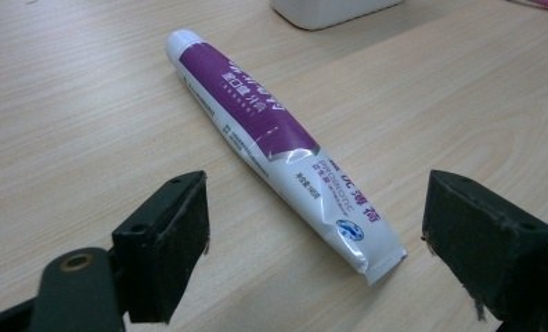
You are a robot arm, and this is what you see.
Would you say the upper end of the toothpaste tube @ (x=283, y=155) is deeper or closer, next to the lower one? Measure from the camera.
deeper

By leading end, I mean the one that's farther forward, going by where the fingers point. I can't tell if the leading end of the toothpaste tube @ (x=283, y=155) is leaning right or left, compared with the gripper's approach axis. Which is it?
left

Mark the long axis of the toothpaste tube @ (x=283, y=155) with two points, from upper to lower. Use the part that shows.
(x=172, y=33) and (x=390, y=270)

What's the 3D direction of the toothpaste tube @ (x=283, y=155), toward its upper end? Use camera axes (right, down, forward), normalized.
(-0.58, -0.66, 0.47)

